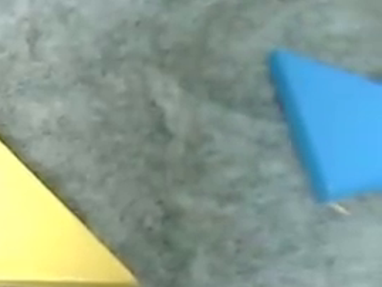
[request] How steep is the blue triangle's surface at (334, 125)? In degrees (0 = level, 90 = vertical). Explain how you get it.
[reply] Normal (right, down, forward): (0.02, -0.35, -0.94)
Up: (0.12, -0.38, -0.92)
Result: 6 degrees
